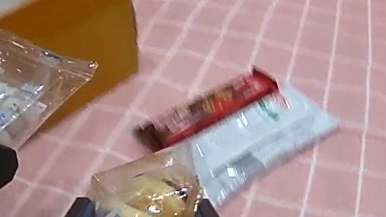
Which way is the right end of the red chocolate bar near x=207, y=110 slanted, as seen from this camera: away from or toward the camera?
Away
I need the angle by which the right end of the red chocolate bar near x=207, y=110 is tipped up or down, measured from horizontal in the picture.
28 deg up
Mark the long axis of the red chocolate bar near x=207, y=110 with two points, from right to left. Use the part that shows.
x=273, y=75 and x=142, y=144
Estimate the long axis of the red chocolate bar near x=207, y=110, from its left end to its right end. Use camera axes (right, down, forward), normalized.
[0.81, -0.42, 0.41]
